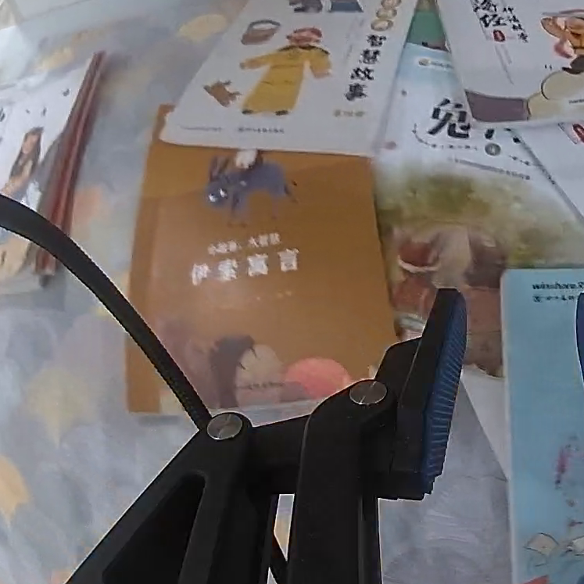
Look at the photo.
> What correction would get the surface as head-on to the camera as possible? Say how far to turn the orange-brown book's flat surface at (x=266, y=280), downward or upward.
turn it 25 deg down
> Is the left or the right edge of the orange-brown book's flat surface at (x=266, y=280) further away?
left
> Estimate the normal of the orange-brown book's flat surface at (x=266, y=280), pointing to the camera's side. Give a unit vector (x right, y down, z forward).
[-0.29, -0.37, -0.88]
